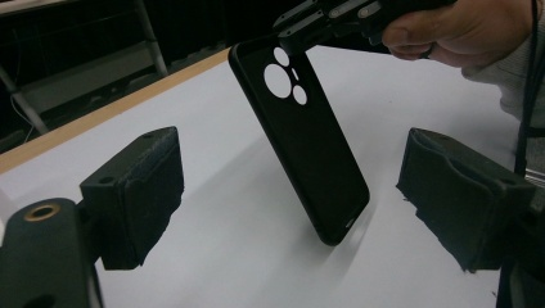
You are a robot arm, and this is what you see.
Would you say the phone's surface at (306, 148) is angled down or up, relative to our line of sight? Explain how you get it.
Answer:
Normal (right, down, forward): x=0.60, y=-0.26, z=-0.76
Result: up
